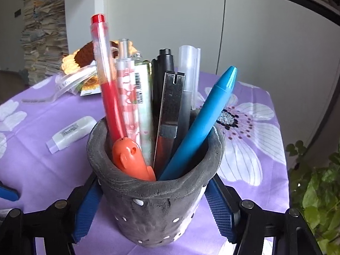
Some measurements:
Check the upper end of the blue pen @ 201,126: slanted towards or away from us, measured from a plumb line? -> away
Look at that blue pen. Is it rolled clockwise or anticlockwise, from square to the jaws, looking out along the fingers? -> clockwise
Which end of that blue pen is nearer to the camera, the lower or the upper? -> upper
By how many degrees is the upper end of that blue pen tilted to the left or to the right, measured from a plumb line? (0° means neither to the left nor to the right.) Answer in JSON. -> {"direction": "right", "degrees": 19}
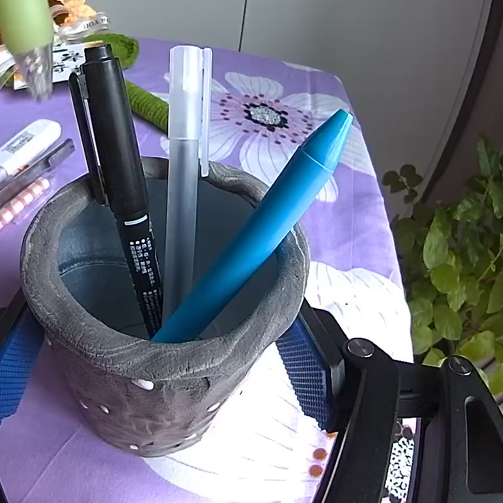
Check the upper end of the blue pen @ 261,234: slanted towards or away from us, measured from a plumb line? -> away
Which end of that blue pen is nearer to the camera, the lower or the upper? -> upper
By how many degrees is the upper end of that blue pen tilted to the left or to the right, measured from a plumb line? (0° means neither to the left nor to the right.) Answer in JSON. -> {"direction": "right", "degrees": 21}
